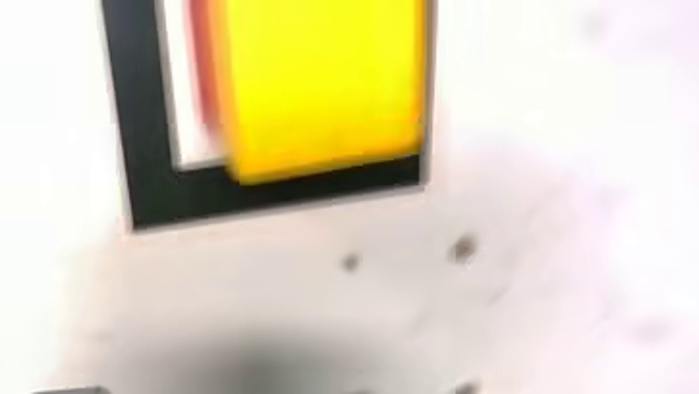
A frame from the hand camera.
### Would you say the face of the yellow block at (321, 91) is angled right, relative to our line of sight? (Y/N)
Y

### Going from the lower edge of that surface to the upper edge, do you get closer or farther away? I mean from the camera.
Closer.

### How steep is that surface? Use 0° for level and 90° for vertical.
12°.

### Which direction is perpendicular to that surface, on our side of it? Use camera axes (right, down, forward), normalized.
x=0.19, y=0.37, z=-0.91

